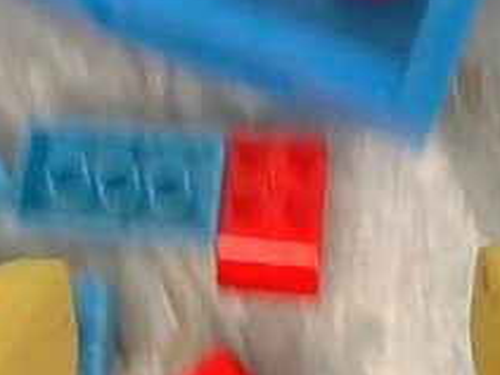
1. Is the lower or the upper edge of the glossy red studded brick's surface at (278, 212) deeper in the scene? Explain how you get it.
Normal (right, down, forward): (-0.03, -0.17, -0.98)
Result: Upper
